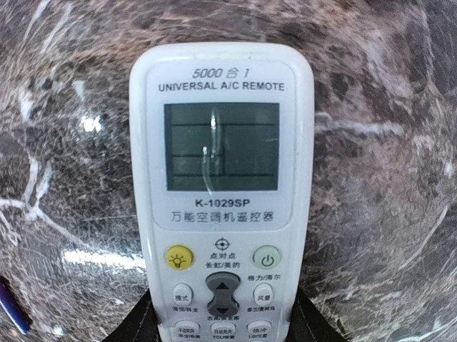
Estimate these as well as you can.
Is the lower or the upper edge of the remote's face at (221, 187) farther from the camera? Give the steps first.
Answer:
Normal (right, down, forward): [0.02, 0.21, -0.98]
Result: The lower edge
